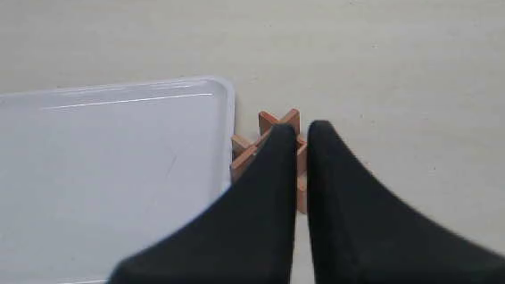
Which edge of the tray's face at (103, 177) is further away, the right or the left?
The left edge

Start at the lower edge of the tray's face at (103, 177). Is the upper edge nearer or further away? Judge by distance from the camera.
Further away

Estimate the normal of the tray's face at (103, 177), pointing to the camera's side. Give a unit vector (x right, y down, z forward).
(-0.09, -0.69, -0.71)

